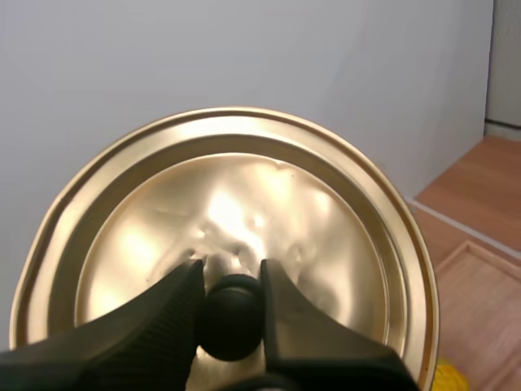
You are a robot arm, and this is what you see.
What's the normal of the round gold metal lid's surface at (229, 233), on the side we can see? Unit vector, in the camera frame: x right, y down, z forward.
x=-0.02, y=-0.10, z=-0.99
